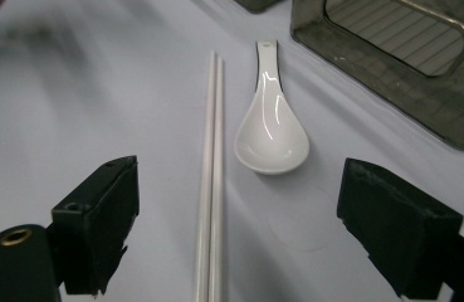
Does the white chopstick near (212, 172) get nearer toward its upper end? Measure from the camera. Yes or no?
No
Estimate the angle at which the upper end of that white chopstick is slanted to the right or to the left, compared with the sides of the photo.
2 deg to the right
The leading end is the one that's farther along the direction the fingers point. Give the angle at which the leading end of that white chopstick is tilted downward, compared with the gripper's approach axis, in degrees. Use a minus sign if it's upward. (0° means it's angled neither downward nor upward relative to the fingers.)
-41
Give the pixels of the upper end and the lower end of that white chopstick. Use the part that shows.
(216, 52) and (207, 301)
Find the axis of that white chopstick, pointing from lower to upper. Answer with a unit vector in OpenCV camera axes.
(-0.01, -0.86, 0.51)
